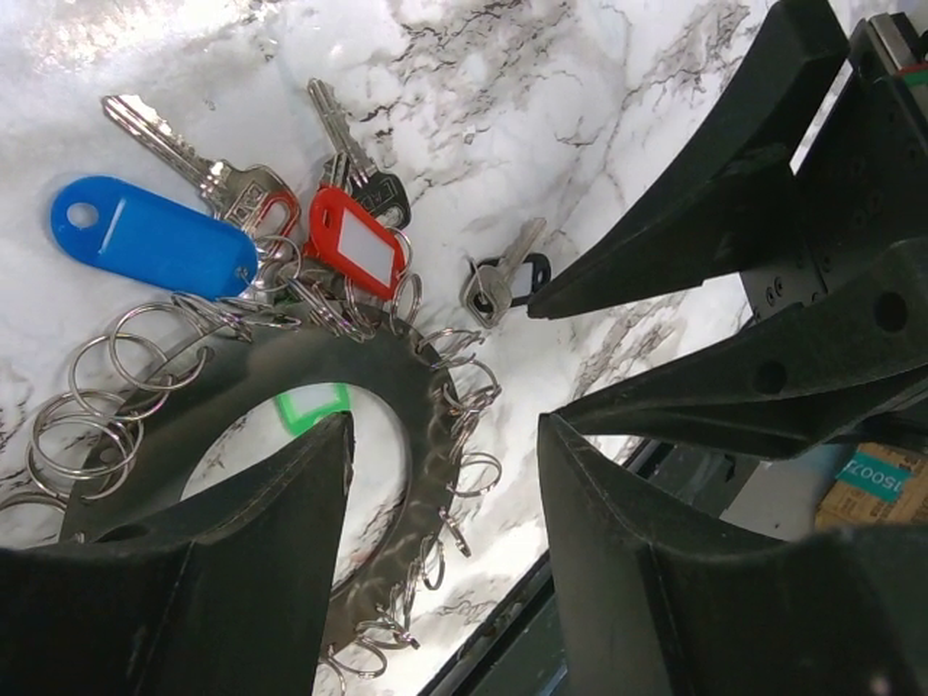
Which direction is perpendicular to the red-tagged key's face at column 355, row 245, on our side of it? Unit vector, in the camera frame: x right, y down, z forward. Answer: x=0.91, y=-0.03, z=-0.41
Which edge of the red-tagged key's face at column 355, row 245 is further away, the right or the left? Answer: right
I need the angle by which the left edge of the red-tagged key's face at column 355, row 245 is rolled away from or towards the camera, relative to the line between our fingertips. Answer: 66° towards
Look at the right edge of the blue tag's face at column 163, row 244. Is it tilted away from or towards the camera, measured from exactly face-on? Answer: away
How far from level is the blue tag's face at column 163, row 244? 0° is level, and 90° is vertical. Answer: 5°
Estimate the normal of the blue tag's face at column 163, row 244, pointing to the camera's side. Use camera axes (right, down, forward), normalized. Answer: x=0.62, y=0.26, z=-0.74
